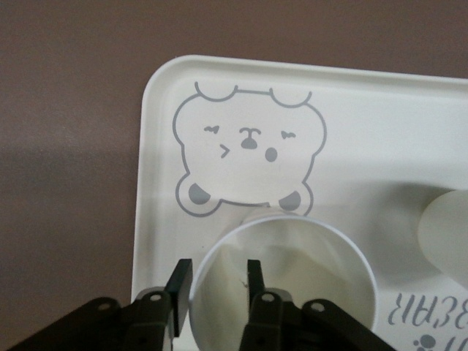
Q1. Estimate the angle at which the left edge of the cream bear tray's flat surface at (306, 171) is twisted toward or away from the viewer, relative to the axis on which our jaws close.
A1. 1° toward the viewer.

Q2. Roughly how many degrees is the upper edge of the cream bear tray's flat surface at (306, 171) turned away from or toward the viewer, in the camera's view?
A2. 2° toward the viewer.

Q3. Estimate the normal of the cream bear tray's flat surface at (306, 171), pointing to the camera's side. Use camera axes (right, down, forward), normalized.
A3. [0.01, 0.05, -1.00]

